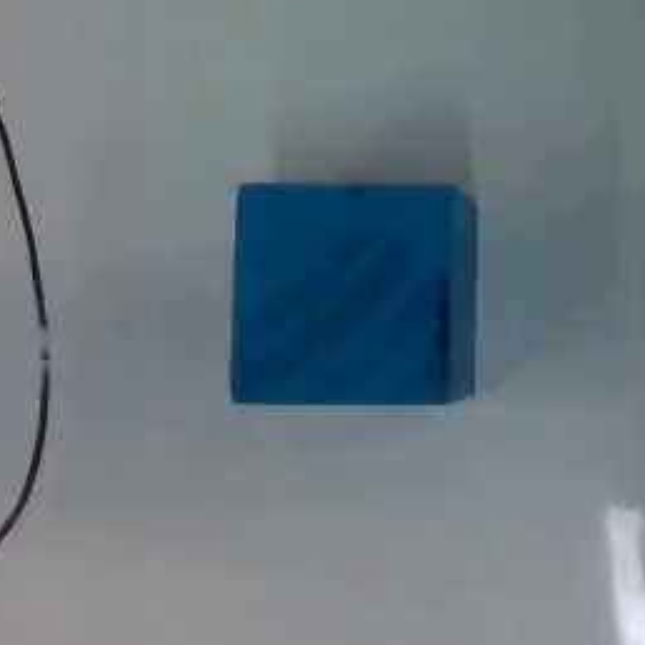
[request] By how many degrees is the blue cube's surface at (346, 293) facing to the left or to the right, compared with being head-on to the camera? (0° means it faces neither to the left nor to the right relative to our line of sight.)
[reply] 12 degrees to the left
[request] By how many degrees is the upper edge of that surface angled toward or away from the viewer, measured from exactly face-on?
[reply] 3 degrees away from the viewer
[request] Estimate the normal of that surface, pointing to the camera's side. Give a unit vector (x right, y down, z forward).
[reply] x=-0.21, y=-0.03, z=-0.98
